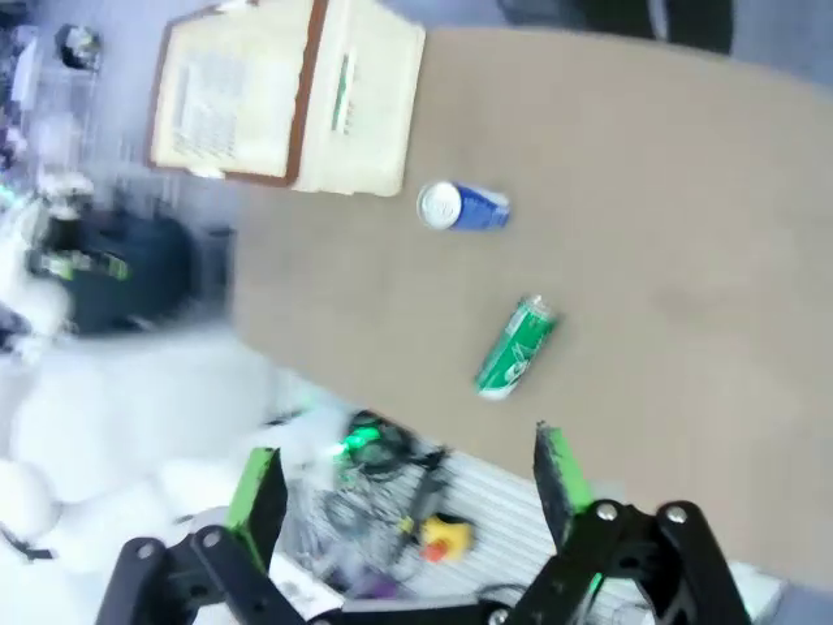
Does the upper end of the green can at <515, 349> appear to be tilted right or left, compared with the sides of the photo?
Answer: right
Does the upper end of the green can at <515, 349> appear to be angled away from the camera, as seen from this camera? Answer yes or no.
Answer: no
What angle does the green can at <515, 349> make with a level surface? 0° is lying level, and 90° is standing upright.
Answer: 3°
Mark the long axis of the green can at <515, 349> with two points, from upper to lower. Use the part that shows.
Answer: <546, 299> and <483, 398>
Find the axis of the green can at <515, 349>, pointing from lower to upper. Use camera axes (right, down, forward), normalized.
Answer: (0.42, -0.82, -0.40)
